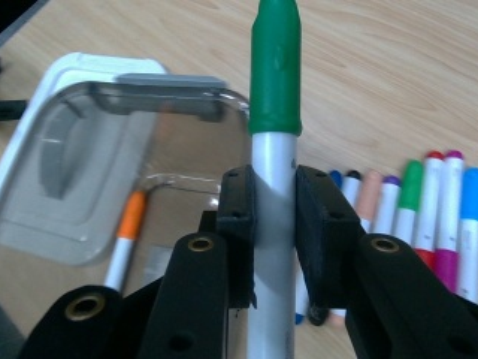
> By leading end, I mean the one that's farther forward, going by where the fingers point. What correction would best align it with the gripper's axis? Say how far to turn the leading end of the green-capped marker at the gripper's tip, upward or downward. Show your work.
Ends: upper (279, 0); lower (274, 134)
Axis, lower to upper (right, down, forward): (0.05, -1.00, 0.04)
Fingers: (0.00, -0.31, 0.95)
Result: turn it down by 70°
